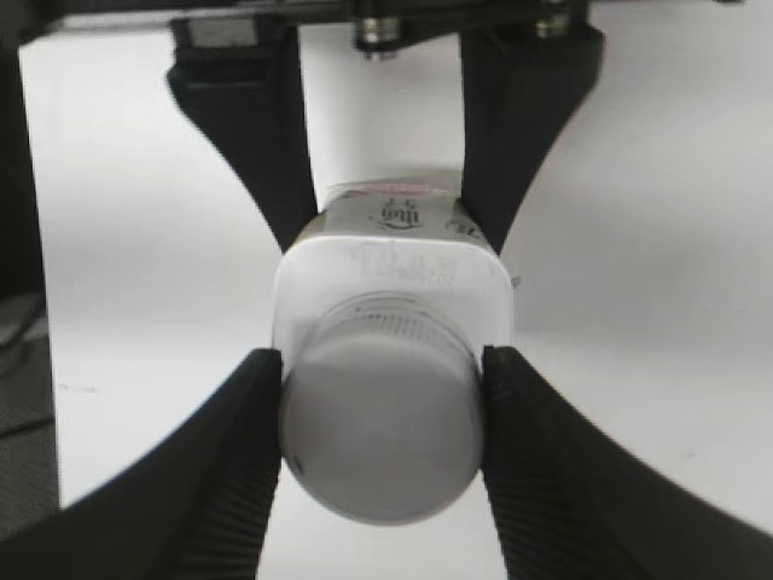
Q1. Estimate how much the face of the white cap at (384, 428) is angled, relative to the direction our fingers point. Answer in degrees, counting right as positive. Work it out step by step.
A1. Normal (right, down, forward): (-0.05, 0.13, -0.99)
Fingers: (-0.02, -0.45, 0.89)
Result: -5

